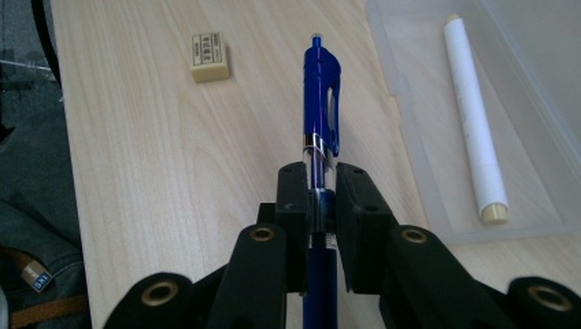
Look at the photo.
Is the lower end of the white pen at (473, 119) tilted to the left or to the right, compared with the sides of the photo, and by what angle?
13° right
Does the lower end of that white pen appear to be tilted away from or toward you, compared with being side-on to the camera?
Toward
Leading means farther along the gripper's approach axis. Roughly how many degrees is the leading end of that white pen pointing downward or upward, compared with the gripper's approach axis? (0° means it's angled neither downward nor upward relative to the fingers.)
45° up
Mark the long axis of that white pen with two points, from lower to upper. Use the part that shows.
(496, 223) and (450, 15)
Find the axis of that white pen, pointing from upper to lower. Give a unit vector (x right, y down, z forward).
(-0.10, 0.89, -0.45)
